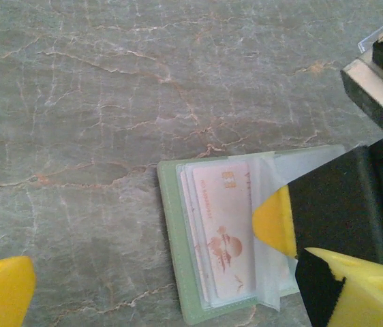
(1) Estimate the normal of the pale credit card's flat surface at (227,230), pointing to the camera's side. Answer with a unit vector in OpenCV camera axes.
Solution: [0.37, -0.30, -0.88]
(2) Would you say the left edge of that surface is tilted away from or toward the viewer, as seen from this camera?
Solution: toward the viewer
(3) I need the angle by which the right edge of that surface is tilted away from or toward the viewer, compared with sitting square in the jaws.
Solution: 17° away from the viewer
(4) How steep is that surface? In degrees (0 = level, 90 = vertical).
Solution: 3°
